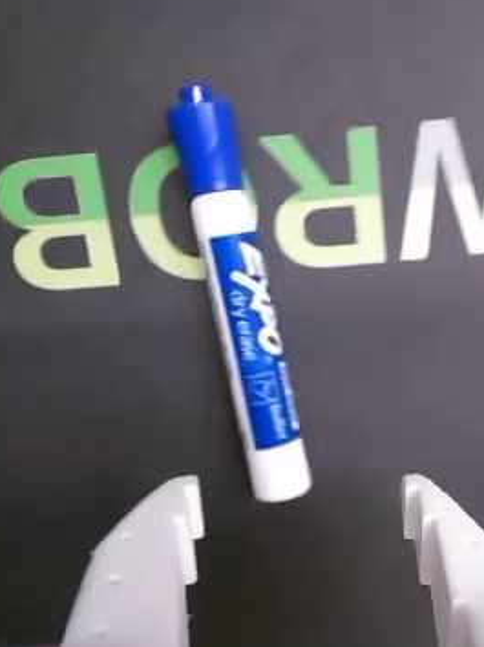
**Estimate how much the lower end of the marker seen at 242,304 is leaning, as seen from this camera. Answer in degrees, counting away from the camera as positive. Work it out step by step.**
Ends: lower 286,500; upper 192,85
Axis, upper to lower (right, down, forward): [0.21, 0.97, 0.09]
Result: 4

